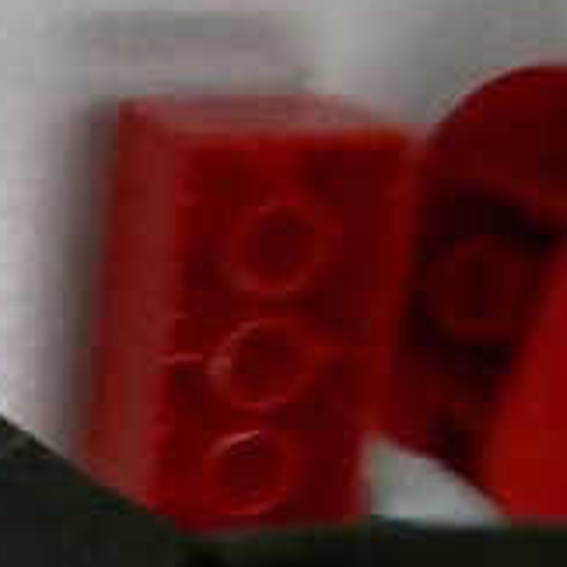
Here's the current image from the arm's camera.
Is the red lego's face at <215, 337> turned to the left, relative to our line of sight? nope
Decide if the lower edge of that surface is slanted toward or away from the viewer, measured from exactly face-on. away
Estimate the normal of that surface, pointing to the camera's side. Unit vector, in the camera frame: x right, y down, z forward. [0.43, 0.38, -0.82]
